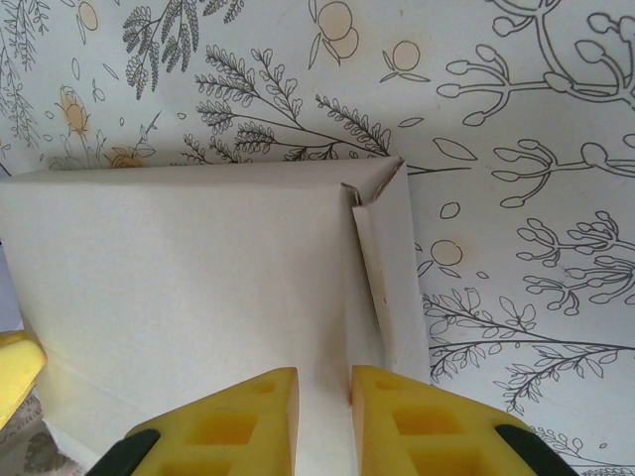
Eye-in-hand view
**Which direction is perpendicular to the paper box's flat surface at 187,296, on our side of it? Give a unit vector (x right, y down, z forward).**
(-0.52, 0.26, -0.81)

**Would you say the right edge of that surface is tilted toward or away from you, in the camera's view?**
Toward.

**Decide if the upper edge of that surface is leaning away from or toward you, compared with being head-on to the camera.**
Toward.

